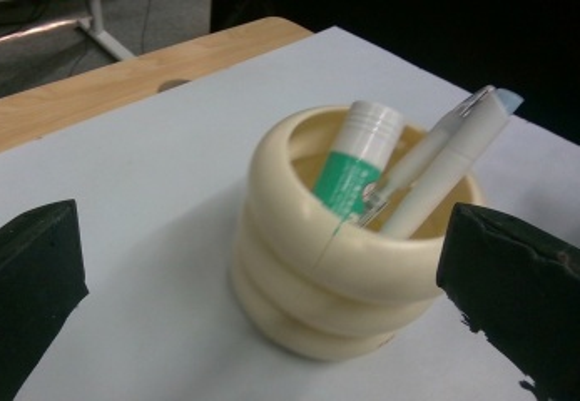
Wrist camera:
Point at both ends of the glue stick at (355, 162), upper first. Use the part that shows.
(381, 104) and (331, 215)
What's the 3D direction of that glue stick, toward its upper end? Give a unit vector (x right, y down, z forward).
x=0.40, y=-0.92, z=0.02
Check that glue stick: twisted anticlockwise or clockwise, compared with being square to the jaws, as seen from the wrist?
clockwise
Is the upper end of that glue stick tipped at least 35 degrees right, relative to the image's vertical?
no
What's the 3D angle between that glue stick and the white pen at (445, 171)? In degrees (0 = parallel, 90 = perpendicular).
15 degrees
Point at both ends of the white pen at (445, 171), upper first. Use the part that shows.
(510, 92) and (390, 238)
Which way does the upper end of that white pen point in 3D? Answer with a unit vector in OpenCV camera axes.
x=0.58, y=-0.81, z=-0.13
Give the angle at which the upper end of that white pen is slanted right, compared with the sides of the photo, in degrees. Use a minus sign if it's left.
40
